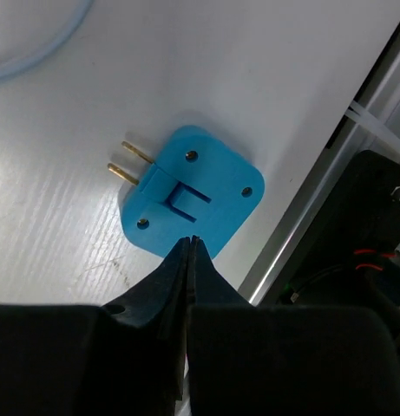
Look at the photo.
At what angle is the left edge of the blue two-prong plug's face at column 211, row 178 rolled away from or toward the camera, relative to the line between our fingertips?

Toward by 15°

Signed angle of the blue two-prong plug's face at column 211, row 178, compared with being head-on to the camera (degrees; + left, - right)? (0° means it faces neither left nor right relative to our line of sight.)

-17

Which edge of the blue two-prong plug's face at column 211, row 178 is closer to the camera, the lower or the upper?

Upper

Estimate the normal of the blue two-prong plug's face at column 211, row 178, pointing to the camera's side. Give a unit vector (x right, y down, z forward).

x=0.25, y=0.46, z=-0.85

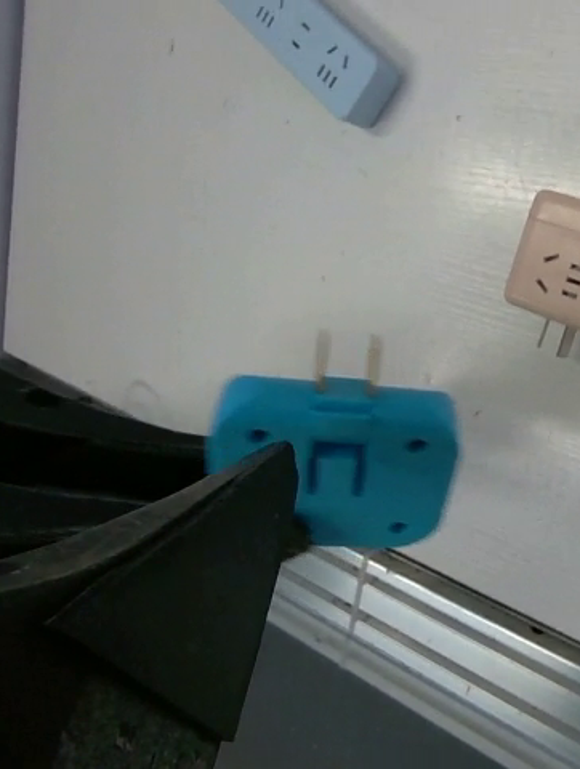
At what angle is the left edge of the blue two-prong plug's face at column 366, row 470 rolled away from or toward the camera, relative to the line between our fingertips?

Toward by 8°

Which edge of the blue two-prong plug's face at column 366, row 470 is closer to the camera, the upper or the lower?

Upper

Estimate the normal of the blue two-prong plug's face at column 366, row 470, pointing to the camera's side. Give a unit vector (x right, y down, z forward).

x=-0.10, y=0.59, z=-0.80

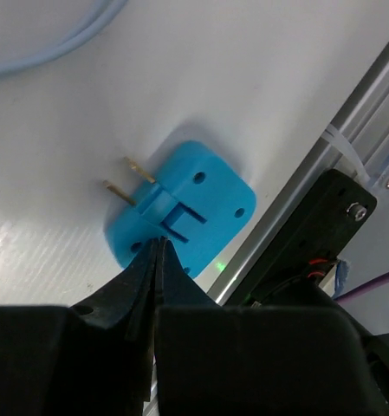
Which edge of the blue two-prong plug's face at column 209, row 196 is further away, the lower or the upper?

Lower

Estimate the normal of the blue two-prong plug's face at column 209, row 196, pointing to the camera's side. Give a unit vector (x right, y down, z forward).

x=0.47, y=0.53, z=-0.71

